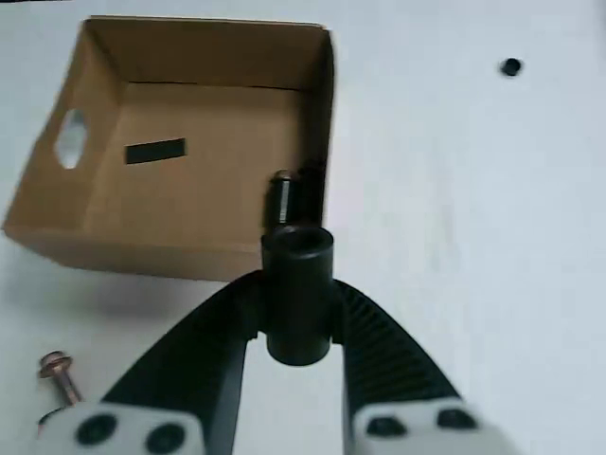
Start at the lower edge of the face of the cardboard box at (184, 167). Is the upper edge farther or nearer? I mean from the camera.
farther
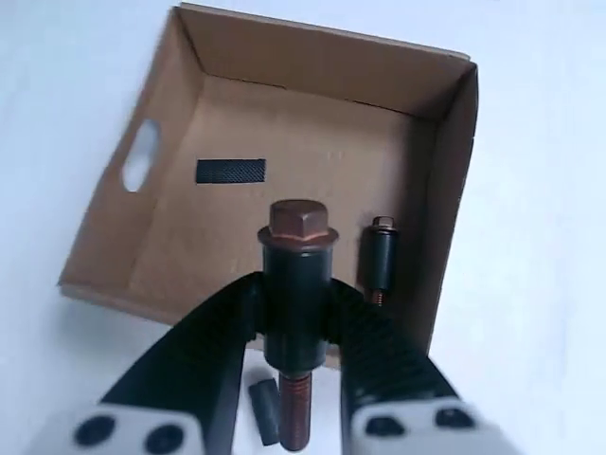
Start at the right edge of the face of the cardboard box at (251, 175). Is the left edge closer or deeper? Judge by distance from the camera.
deeper
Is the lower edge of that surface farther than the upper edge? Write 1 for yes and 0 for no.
0
